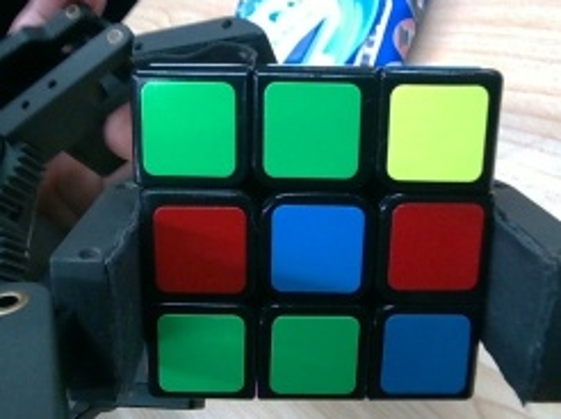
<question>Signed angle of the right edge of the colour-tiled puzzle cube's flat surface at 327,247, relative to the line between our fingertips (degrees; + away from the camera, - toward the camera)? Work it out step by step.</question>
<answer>Normal (right, down, forward): x=0.07, y=0.21, z=-0.97
Line between the fingertips: x=1.00, y=0.00, z=0.04
Result: 2</answer>
